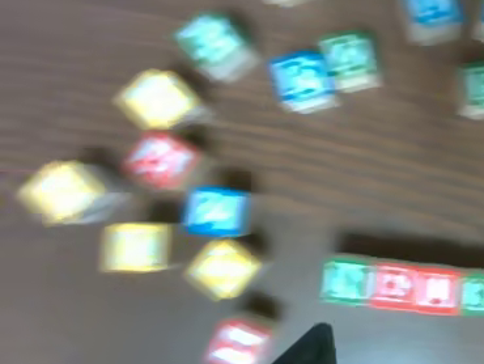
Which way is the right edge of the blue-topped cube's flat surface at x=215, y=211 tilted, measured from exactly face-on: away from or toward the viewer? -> Toward the viewer.
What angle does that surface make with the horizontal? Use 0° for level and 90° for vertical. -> 0 degrees.
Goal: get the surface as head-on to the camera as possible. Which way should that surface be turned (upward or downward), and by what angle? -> Turn it 1 degree downward.
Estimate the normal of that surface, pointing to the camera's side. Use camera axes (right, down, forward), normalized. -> x=-0.30, y=-0.08, z=-0.95
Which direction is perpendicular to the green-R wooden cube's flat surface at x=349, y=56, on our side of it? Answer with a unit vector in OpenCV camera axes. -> x=-0.29, y=-0.04, z=-0.96
